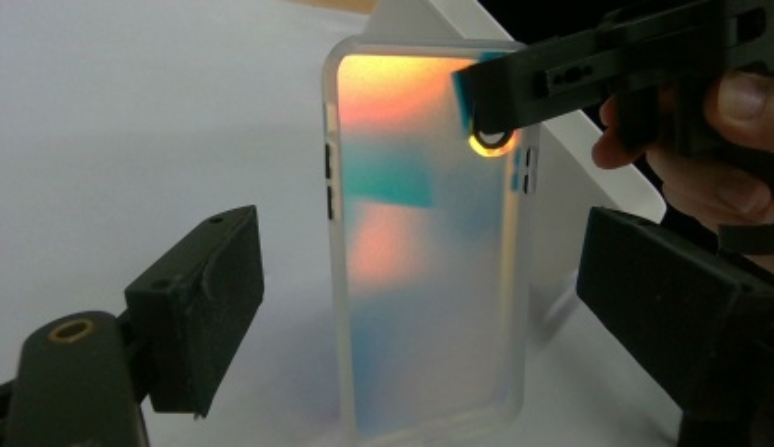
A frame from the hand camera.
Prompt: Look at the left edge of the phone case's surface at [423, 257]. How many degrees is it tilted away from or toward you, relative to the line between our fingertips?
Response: toward me by 17 deg

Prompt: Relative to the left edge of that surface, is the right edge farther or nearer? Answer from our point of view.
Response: farther

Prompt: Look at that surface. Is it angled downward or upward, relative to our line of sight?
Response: downward

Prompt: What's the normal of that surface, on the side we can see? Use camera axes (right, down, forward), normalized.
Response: x=0.31, y=0.20, z=-0.93

